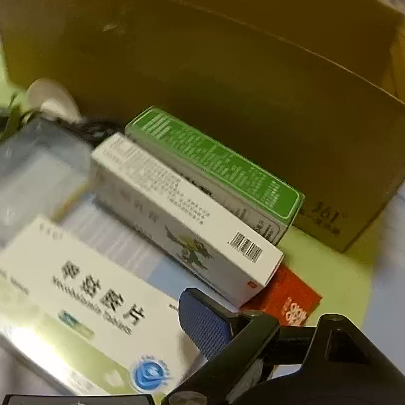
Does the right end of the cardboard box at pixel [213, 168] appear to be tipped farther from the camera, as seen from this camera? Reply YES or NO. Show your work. Ends: right [290, 225]; left [133, 115]
Axis, left to right (right, down, forward): (0.80, 0.58, -0.17)
Result: NO
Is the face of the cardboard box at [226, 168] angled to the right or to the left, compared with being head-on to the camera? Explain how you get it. Normal (right, down, forward): (0.22, -0.59, -0.78)
Result: Right
